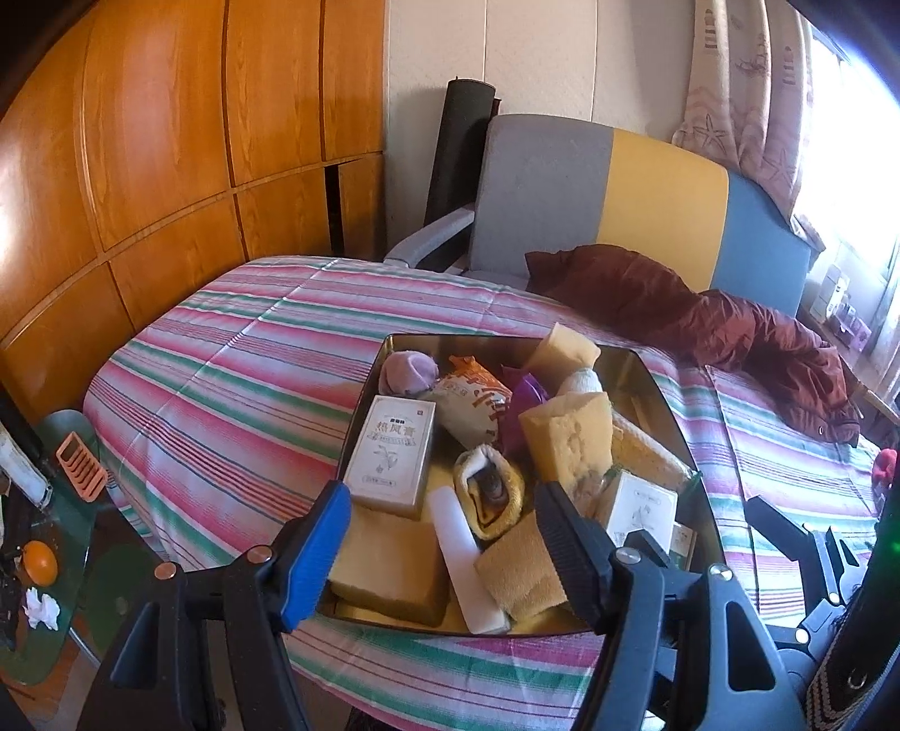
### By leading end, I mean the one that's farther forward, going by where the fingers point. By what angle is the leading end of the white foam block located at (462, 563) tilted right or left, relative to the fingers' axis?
left by 15°

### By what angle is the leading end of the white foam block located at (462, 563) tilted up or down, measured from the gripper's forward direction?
up by 24°

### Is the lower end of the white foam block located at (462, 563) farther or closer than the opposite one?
closer

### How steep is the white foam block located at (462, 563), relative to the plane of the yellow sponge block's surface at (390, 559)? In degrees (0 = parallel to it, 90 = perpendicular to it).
6°

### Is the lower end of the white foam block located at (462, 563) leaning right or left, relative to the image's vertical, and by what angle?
right by 18°

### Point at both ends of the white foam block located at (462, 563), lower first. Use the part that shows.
(487, 637) and (438, 487)

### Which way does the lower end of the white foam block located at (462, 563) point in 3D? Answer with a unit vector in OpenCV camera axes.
x=0.26, y=0.55, z=-0.79

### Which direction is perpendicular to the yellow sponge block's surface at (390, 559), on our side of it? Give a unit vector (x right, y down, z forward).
x=0.01, y=-0.76, z=-0.65

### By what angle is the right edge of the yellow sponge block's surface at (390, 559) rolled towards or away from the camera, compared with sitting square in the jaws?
towards by 1°

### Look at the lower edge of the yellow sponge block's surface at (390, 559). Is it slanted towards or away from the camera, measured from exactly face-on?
towards

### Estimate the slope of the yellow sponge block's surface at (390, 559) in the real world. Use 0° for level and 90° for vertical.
2°

